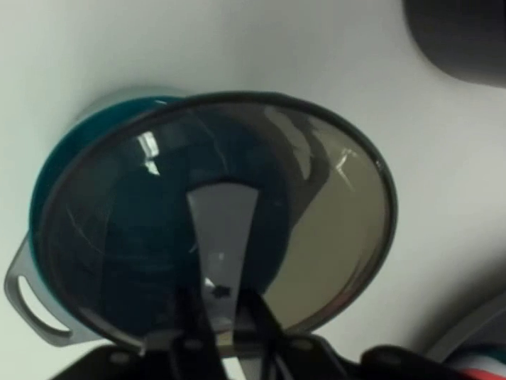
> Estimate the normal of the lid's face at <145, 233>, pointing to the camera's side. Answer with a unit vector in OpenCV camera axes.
[0.20, 0.36, -0.91]
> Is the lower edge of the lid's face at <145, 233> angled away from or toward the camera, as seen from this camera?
Away from the camera
